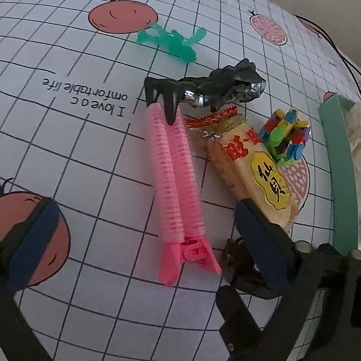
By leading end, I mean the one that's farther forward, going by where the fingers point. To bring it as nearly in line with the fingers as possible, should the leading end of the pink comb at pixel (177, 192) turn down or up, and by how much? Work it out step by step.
Ends: upper (162, 101); lower (188, 283)
Axis, lower to upper (right, down, forward): [-0.16, -0.97, 0.19]
Fingers: [-0.16, -0.44, 0.89]
Result: Turn it down by 52 degrees
